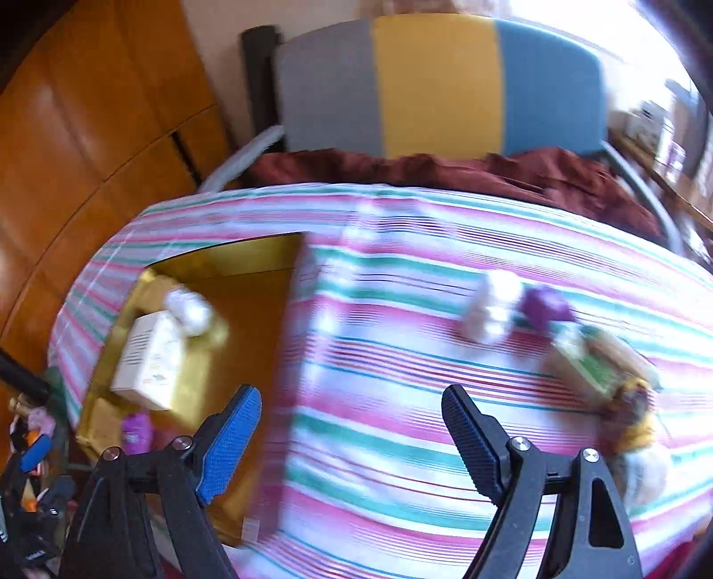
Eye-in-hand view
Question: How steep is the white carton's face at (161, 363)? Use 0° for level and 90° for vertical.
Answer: 88°

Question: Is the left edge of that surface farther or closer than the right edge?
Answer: closer

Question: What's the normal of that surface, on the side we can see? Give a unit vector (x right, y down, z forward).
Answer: (0.98, -0.17, -0.11)

